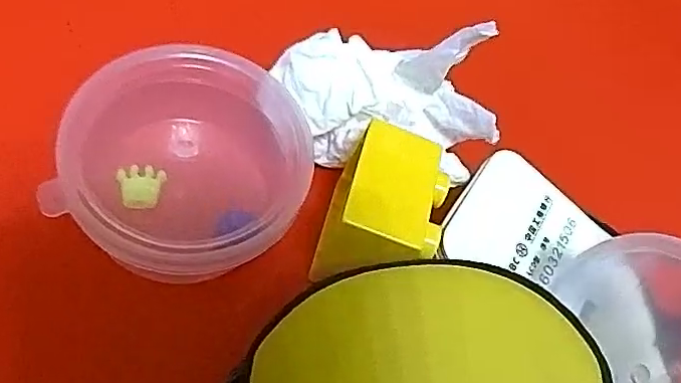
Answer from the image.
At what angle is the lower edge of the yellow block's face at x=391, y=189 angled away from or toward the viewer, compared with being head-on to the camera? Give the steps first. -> Normal (right, down, forward): (0.28, -0.49, -0.83)
Result: 32° toward the viewer
